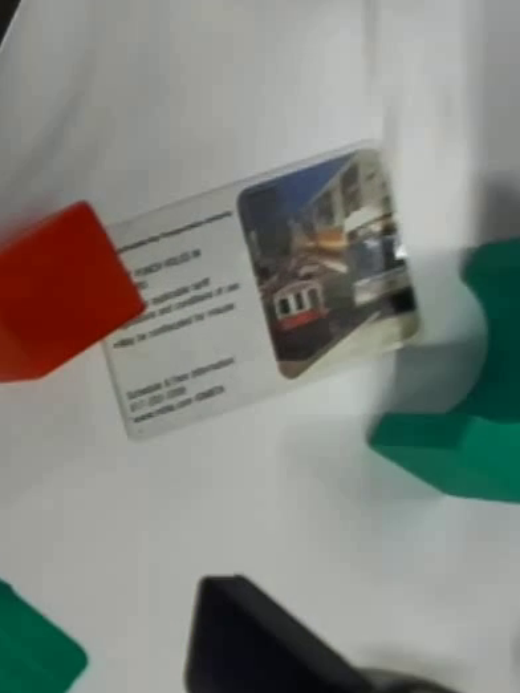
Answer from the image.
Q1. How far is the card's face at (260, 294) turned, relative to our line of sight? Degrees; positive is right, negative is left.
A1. 34

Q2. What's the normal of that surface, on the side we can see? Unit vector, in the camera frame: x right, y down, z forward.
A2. [0.56, -0.02, -0.83]

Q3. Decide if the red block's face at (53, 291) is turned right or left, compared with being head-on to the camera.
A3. right

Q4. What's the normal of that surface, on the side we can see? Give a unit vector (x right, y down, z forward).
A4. [0.51, 0.01, -0.86]

